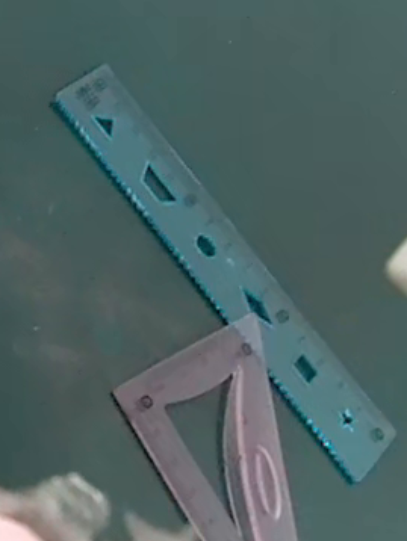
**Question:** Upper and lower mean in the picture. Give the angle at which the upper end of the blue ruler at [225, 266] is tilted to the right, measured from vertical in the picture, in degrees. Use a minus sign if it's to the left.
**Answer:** -38

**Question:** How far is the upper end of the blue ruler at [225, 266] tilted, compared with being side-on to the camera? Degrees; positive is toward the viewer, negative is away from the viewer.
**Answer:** 1

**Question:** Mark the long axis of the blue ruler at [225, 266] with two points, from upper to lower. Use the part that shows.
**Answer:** [76, 76] and [380, 464]

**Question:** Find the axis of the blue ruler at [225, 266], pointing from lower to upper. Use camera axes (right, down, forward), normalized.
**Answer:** [-0.63, -0.77, 0.00]

